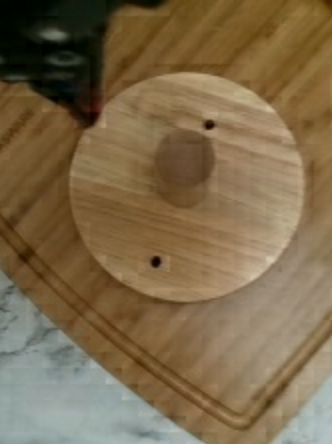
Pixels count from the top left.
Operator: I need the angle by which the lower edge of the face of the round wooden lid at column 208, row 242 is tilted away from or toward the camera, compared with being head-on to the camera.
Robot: 5 degrees toward the camera
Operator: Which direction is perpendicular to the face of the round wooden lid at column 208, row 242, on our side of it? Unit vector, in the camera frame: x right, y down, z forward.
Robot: x=-0.03, y=-0.13, z=-0.99
